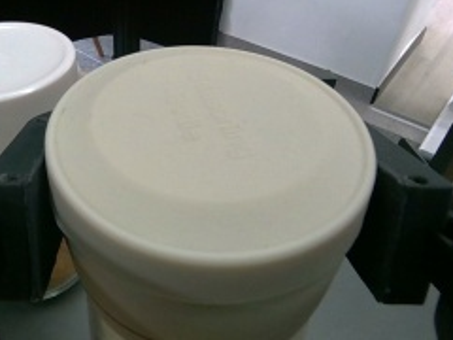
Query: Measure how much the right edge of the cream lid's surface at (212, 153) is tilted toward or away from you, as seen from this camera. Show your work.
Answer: Normal (right, down, forward): x=0.12, y=-0.66, z=-0.74
Result: 8 degrees away
